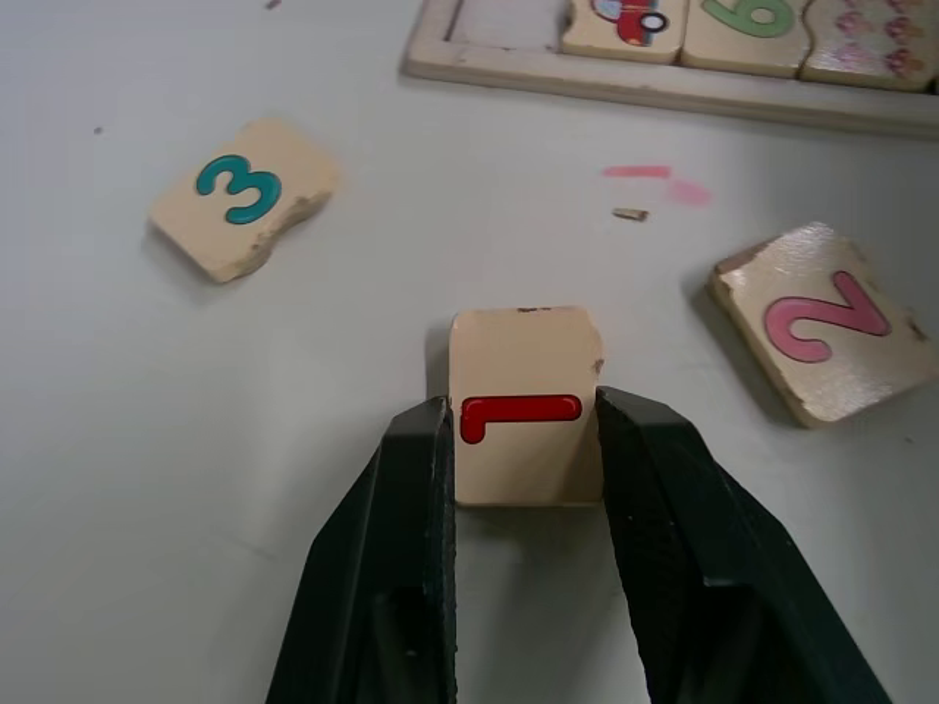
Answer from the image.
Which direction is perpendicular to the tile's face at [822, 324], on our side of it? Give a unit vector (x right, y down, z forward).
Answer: [0.01, -0.39, -0.92]
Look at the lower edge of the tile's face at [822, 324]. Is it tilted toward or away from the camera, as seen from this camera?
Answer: toward
